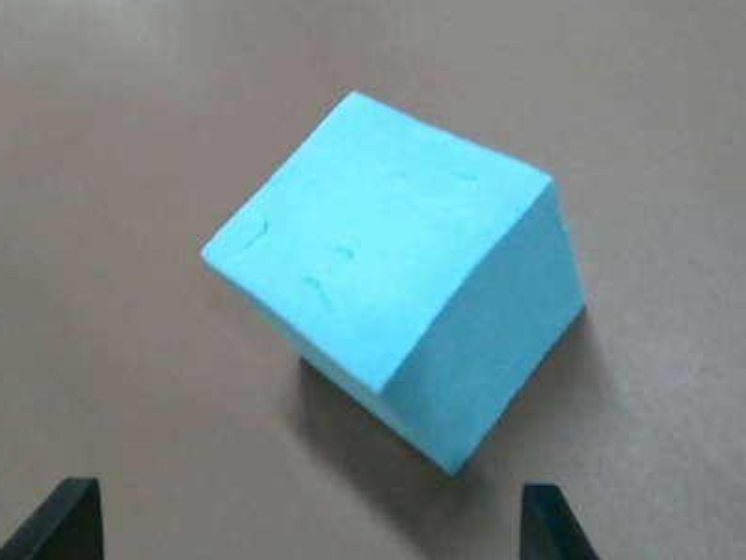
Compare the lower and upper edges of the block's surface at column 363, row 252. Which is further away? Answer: Upper.
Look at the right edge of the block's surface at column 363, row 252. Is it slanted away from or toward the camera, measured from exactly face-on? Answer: Toward.
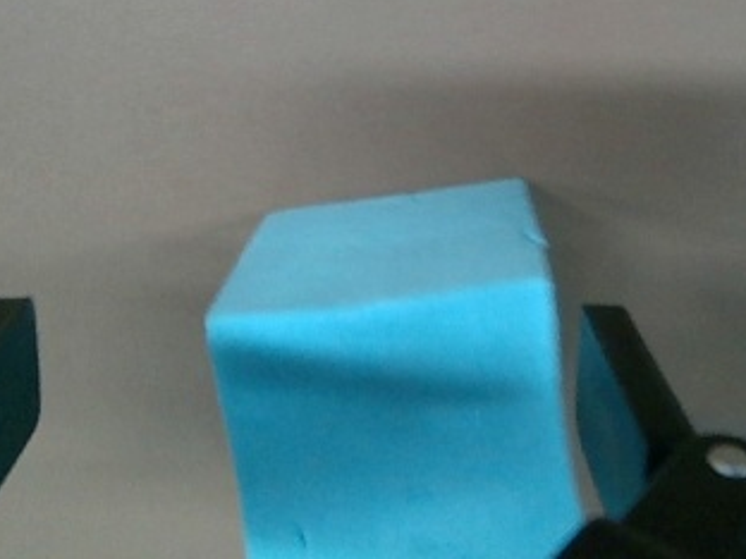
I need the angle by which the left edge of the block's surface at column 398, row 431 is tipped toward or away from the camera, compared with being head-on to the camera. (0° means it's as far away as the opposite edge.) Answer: Away by 3°.
